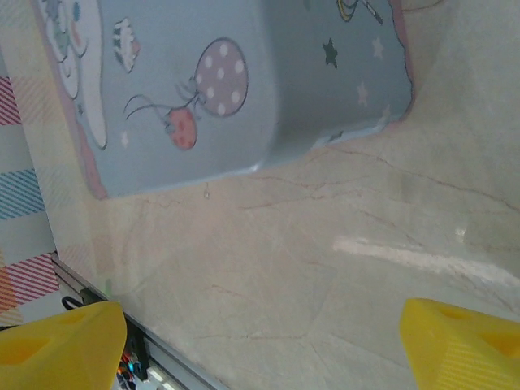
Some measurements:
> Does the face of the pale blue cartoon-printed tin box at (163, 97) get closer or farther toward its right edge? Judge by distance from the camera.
closer
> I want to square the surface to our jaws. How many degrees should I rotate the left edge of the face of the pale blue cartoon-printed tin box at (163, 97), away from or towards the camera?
turn it 44 deg towards the camera
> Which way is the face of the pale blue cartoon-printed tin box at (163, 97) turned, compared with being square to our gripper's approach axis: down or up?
up
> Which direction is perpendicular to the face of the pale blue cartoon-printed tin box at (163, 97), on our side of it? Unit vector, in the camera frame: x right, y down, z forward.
x=-0.69, y=0.23, z=-0.68
